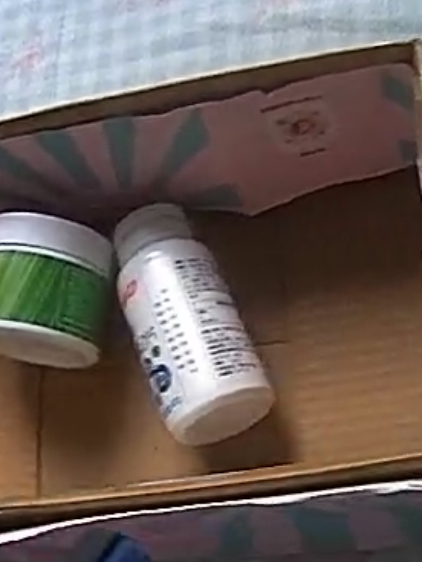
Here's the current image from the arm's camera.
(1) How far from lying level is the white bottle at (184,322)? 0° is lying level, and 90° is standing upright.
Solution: 2°
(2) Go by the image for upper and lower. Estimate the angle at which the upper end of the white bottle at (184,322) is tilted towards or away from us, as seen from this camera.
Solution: 29° away
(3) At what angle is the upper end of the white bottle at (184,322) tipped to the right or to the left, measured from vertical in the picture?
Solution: 22° left
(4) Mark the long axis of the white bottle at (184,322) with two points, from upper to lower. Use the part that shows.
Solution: (140,208) and (232,435)
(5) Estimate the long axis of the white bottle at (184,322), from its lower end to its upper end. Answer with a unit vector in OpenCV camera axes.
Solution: x=-0.34, y=-0.80, z=0.50
